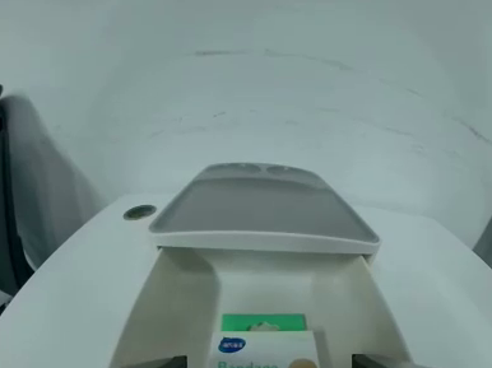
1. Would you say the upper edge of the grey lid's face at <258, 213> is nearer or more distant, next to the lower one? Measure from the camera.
more distant
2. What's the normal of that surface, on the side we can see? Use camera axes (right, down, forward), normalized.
(0.02, -0.96, -0.29)
